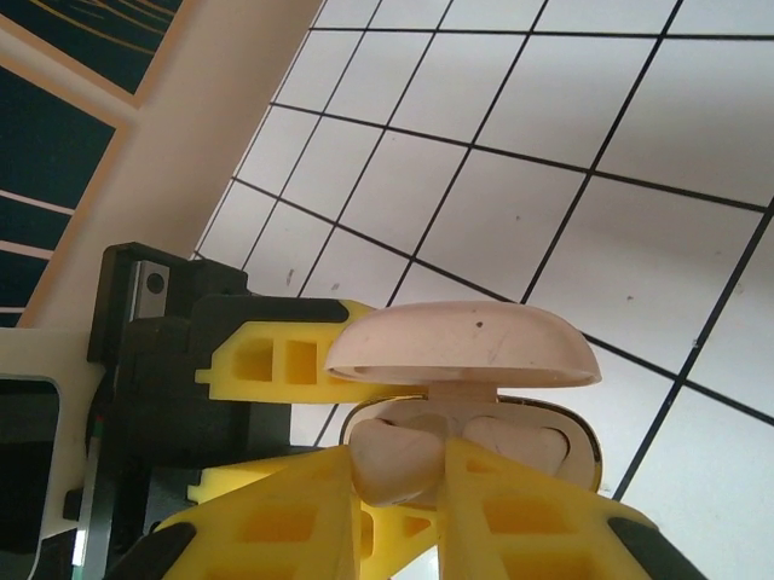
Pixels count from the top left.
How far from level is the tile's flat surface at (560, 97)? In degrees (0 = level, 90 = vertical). 0 deg.
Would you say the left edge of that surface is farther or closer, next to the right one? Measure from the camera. Farther.
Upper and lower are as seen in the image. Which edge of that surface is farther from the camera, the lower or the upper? Upper.
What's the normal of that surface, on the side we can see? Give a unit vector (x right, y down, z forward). (-0.58, -0.29, -0.77)
